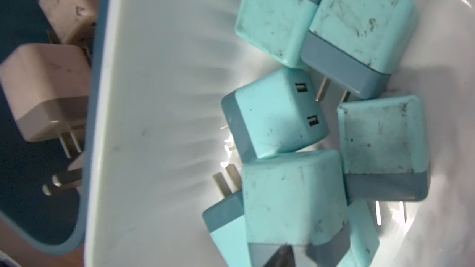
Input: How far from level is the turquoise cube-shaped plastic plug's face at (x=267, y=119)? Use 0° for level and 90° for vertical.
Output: 4 degrees
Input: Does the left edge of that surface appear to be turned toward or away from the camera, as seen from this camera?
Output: away
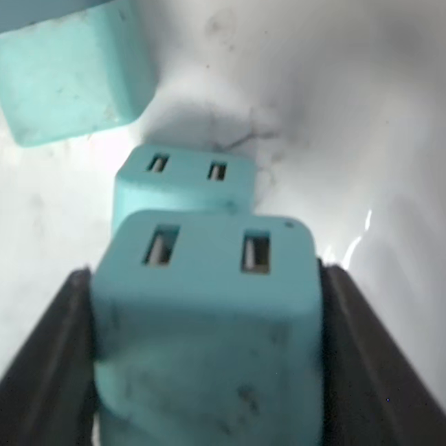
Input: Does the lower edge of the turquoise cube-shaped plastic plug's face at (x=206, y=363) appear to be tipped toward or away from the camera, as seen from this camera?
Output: away
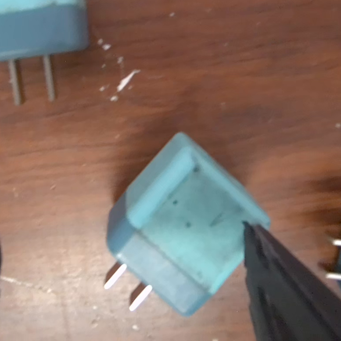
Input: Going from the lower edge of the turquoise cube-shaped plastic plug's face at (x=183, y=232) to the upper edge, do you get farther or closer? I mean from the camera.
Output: closer
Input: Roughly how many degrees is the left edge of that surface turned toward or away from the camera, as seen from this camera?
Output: toward by 14 degrees
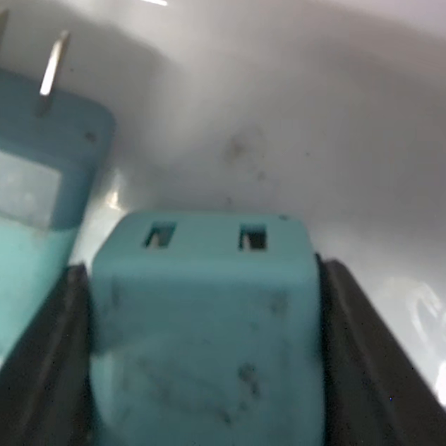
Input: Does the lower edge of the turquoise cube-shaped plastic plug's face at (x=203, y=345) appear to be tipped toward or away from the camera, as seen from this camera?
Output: away
